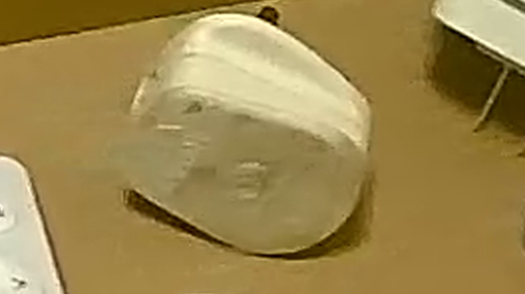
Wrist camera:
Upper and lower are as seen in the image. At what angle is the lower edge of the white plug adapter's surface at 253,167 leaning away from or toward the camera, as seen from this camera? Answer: 46 deg away
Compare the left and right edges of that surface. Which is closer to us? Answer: Right
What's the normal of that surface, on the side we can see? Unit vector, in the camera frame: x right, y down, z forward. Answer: [-0.09, 0.70, -0.71]
